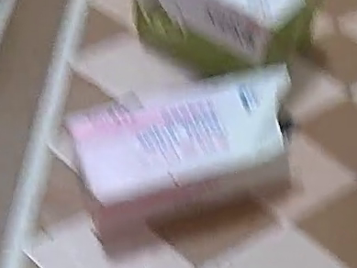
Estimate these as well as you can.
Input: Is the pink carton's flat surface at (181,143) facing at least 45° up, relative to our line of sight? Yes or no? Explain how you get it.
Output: Normal (right, down, forward): (0.09, -0.56, -0.82)
Result: No
